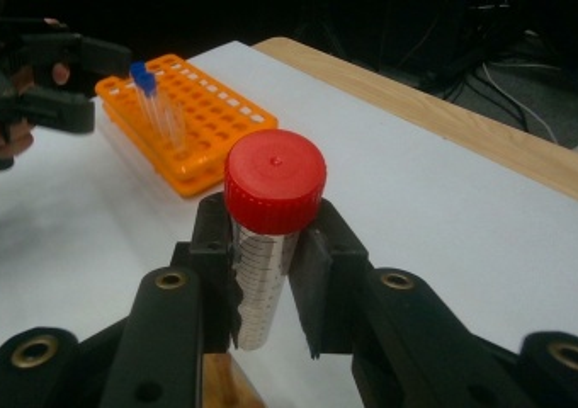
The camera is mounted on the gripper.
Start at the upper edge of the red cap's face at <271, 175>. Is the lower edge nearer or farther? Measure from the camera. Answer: Nearer
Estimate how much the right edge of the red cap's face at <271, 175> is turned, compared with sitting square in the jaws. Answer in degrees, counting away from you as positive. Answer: 0
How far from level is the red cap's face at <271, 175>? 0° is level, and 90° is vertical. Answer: 13 degrees
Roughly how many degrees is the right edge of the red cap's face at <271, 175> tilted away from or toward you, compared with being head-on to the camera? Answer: Away by 7 degrees
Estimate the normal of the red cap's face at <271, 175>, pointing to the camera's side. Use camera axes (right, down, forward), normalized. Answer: (0.14, -0.56, -0.82)
